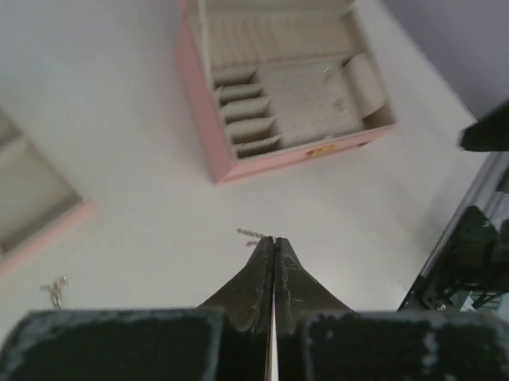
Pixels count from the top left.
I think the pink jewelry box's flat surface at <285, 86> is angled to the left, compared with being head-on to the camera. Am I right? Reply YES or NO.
NO
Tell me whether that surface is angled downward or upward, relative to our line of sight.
Up
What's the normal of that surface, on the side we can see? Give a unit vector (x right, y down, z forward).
[0.33, -0.26, -0.91]
